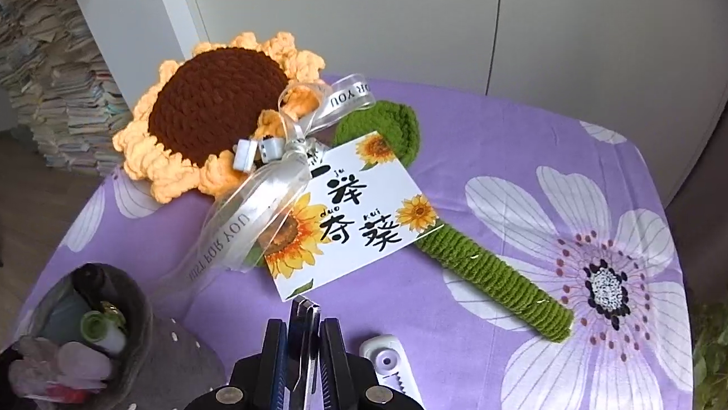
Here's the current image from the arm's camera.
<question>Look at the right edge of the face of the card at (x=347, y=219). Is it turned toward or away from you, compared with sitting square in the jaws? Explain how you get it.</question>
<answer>Normal (right, down, forward): (-0.03, -0.50, -0.86)
Line between the fingertips: (0.98, 0.01, 0.18)
Result: Toward.</answer>
